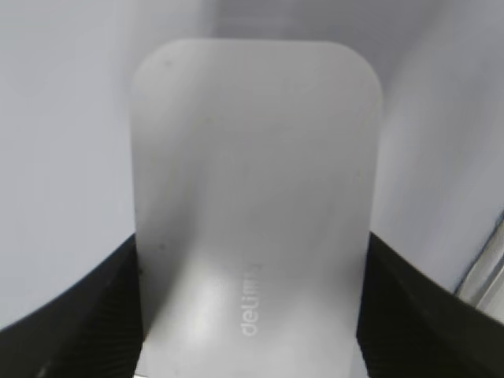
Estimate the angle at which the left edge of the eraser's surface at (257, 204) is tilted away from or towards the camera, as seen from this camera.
0 deg
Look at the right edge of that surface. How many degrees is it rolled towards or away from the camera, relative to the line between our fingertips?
Towards the camera by 2 deg
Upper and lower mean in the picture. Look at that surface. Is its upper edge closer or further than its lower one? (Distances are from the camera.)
Closer
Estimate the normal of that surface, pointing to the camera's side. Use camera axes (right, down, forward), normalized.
(-0.02, 0.26, -0.97)
